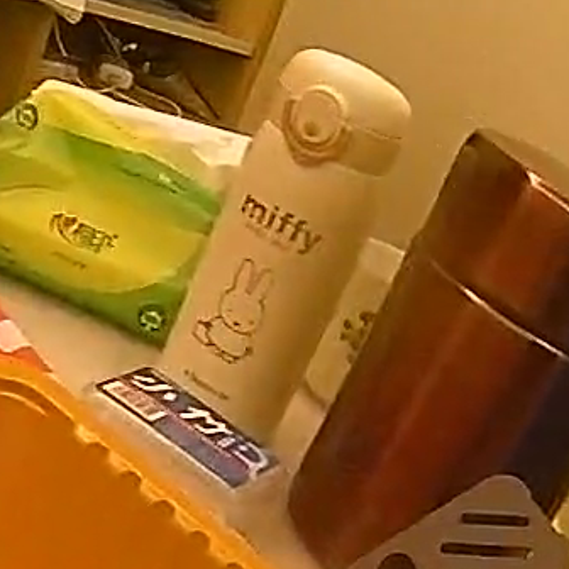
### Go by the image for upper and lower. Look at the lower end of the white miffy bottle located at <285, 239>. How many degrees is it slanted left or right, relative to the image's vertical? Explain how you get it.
Ends: lower <209, 417>; upper <354, 60>
Result: 22° left.

